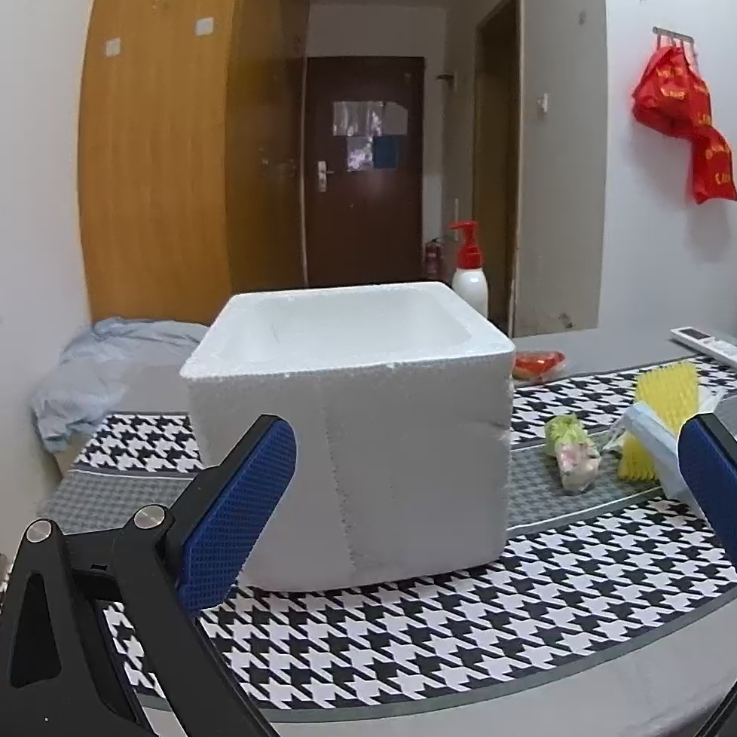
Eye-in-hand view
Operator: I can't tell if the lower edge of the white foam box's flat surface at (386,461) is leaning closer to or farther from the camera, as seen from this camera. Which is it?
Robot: Farther.
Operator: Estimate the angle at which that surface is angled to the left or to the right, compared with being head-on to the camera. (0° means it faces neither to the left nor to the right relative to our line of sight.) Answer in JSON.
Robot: {"direction": "right", "degrees": 9}
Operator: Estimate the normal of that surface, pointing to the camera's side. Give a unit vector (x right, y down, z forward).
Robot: [0.09, 0.37, -0.93]
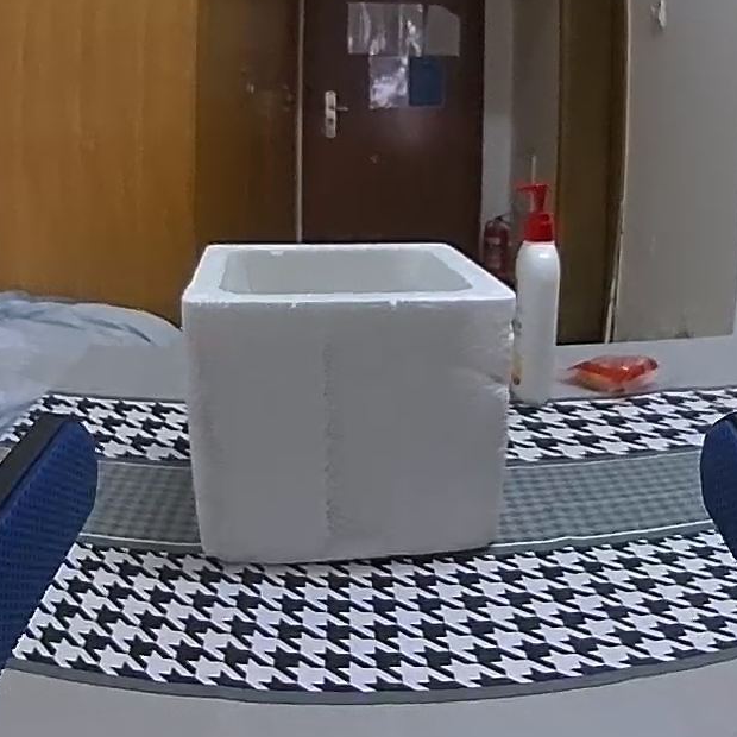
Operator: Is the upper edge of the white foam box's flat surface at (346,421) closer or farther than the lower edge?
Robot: Closer.
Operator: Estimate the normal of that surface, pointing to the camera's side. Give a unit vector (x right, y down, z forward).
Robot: [0.14, 0.33, -0.93]
